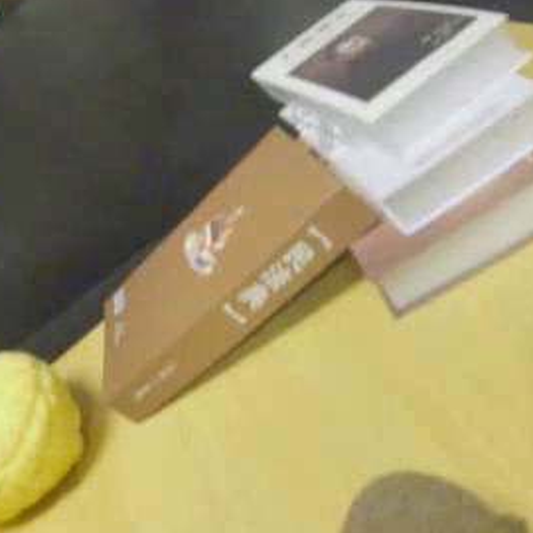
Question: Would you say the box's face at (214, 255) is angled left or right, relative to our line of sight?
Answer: left

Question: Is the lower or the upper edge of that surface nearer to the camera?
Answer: the lower edge

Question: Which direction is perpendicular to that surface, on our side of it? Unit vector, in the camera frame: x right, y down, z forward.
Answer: [-0.67, -0.57, -0.47]

